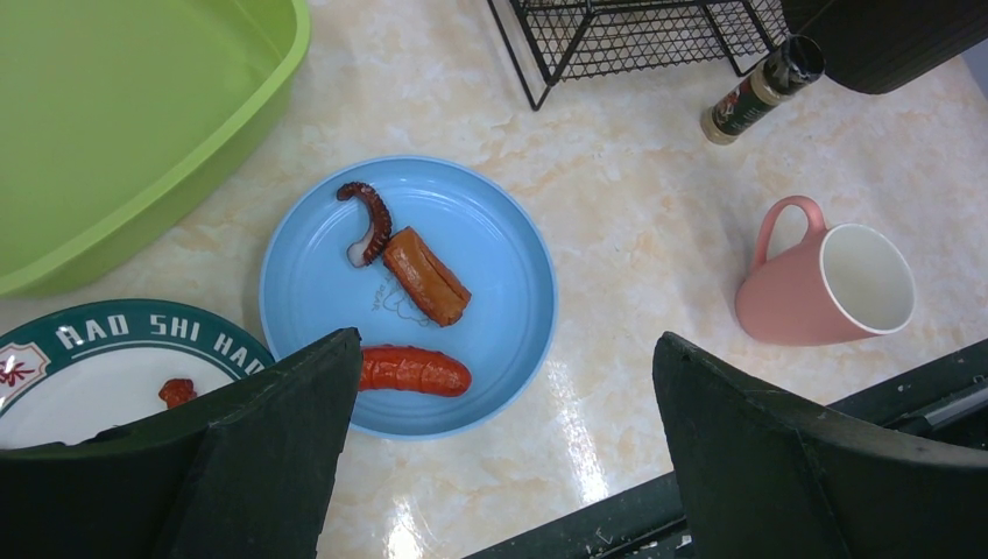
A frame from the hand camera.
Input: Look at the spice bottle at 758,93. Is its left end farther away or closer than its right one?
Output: farther away
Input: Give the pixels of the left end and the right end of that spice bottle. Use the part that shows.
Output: 706,137 and 816,44
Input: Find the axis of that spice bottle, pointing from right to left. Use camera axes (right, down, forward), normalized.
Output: (-0.27, 0.29, 0.92)
